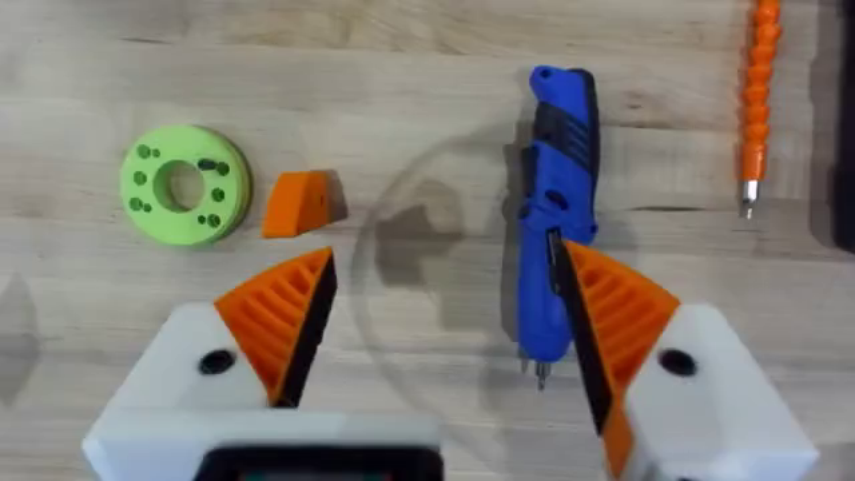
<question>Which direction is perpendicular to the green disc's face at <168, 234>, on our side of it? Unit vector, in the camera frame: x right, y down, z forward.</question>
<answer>(-0.02, 0.12, -0.99)</answer>
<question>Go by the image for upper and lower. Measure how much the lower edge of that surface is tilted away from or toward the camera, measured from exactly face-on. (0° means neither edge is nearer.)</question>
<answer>Away from the camera by 7°.</answer>
